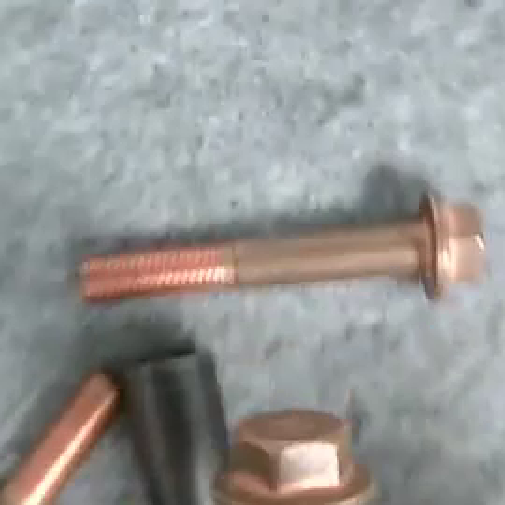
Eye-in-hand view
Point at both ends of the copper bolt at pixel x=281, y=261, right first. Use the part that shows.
x=483, y=243 and x=79, y=278

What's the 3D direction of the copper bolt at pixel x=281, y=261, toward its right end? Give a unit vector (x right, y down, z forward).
x=1.00, y=-0.09, z=-0.03

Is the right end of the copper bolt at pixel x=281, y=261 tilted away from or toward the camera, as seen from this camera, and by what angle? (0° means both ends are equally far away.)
0 deg

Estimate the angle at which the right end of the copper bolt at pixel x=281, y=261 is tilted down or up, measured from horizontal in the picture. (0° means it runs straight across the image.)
Up by 5 deg

